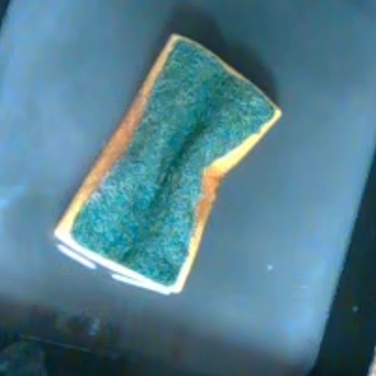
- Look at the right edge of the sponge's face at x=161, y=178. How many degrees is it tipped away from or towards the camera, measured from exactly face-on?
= 2° away from the camera
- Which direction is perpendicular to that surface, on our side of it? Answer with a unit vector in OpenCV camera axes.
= x=0.07, y=0.03, z=-1.00
